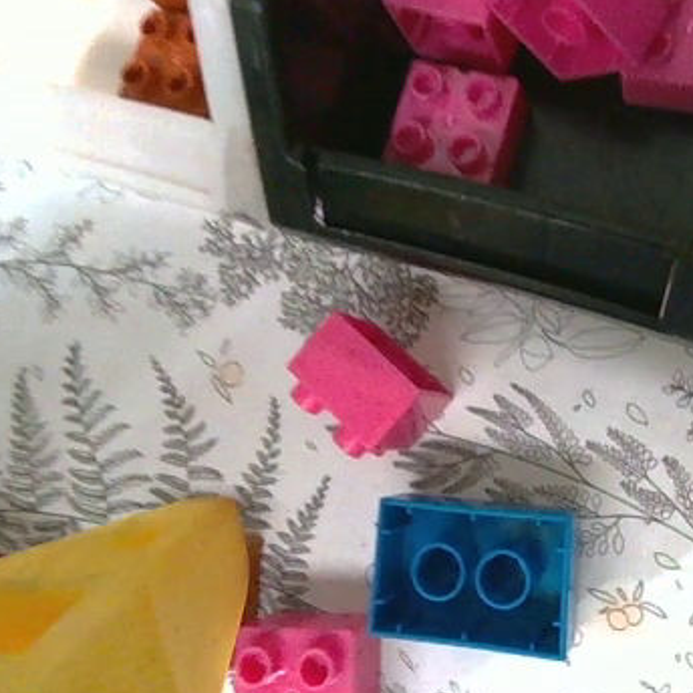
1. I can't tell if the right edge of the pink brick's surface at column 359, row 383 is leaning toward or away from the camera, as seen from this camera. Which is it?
Toward
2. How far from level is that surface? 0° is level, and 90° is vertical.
2°
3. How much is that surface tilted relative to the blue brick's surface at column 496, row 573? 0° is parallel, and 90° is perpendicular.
2°
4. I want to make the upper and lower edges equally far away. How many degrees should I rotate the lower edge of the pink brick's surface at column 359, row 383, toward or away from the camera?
Turn it 4° away from the camera
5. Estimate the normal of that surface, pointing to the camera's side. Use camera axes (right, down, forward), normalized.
x=-0.38, y=-0.12, z=-0.92
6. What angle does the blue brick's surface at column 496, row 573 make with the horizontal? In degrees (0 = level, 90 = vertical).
4°
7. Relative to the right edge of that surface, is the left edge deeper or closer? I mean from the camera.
Deeper
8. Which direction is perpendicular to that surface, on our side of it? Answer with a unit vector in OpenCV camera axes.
x=-0.38, y=-0.16, z=-0.91
